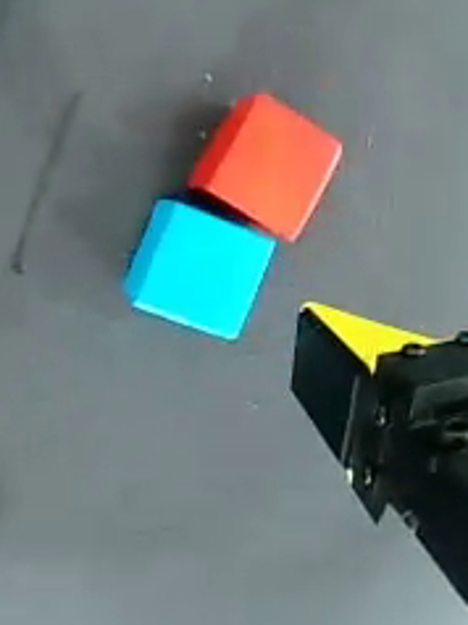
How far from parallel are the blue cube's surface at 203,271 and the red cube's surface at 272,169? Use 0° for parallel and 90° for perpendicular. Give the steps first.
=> Normal (right, down, forward): x=0.26, y=0.17, z=-0.95
Other normal: x=0.29, y=0.30, z=-0.91
Result: 8 degrees
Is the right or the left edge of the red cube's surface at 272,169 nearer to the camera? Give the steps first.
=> Normal (right, down, forward): x=0.29, y=0.30, z=-0.91
Result: Left
